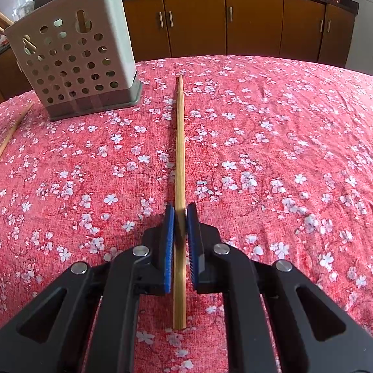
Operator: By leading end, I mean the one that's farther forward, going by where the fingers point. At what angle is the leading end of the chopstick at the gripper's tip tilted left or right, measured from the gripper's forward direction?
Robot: 0°
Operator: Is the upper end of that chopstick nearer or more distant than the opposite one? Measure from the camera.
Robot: more distant
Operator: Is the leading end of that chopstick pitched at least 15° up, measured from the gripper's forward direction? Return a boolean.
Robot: true
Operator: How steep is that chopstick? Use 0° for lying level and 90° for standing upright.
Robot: 1°
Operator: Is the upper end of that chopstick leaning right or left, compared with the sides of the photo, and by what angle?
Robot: 0°
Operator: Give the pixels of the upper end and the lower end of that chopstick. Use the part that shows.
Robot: x=180, y=74 and x=179, y=329
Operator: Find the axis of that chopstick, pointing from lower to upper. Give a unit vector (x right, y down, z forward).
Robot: (-0.01, -0.85, 0.53)
